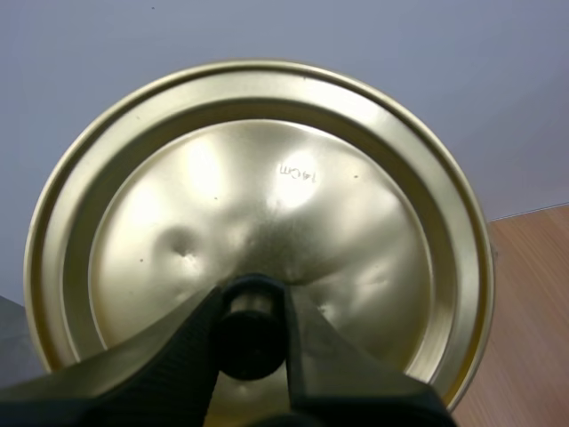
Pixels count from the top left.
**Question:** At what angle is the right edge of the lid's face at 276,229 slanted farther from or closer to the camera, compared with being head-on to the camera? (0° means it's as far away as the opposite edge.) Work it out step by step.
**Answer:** Normal (right, down, forward): [-0.01, 0.01, -1.00]
Result: 2° closer

